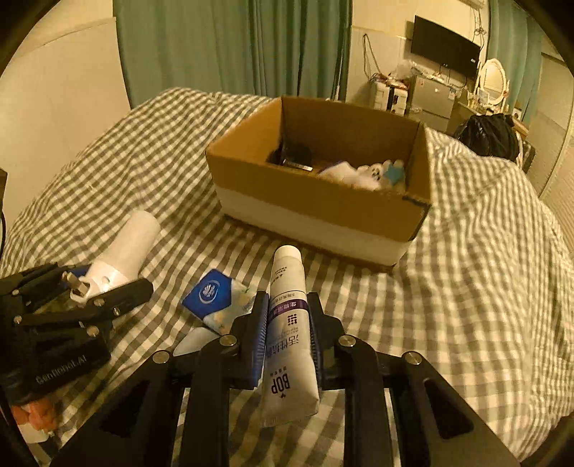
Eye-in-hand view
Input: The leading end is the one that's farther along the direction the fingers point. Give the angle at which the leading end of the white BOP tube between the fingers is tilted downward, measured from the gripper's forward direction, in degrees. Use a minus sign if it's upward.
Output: -18
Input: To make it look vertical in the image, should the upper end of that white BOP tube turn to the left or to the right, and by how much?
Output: 0°
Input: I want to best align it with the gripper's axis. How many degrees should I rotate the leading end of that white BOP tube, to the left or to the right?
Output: 0°
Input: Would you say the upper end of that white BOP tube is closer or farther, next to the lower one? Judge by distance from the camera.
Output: farther
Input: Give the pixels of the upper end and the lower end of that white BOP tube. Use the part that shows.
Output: (289, 245) and (289, 427)
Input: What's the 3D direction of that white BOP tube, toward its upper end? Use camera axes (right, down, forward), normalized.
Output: x=0.00, y=-0.51, z=0.86
